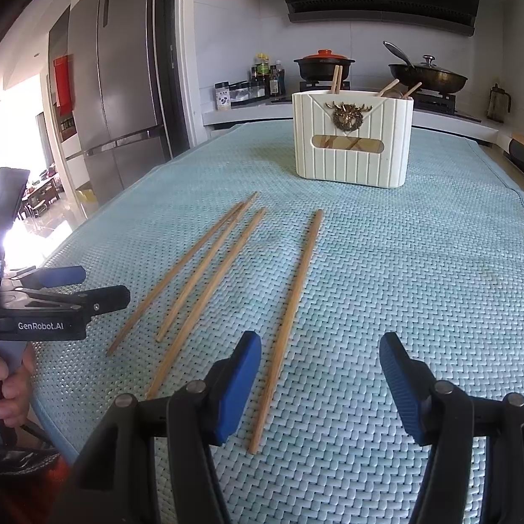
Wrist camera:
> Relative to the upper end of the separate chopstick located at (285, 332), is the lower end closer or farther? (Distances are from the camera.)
closer
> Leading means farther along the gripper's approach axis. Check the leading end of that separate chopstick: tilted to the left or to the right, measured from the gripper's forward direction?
right
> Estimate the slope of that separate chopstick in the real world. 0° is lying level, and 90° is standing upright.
0°
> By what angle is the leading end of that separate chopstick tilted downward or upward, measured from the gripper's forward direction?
up by 27°
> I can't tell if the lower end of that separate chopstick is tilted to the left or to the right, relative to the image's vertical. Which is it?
left
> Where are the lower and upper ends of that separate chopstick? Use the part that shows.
(252, 453) and (320, 209)
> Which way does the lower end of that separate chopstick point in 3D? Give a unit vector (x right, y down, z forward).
x=-0.31, y=0.64, z=-0.70
